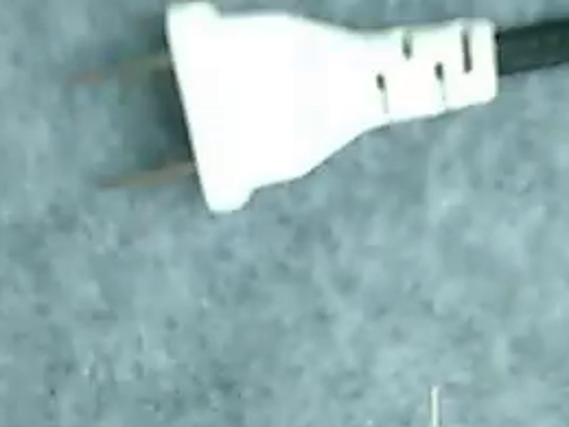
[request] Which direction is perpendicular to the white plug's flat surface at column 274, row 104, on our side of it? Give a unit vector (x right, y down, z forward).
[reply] [0.11, 0.38, -0.92]
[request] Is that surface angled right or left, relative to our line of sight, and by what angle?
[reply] 6° right.
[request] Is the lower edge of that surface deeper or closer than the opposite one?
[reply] Deeper.
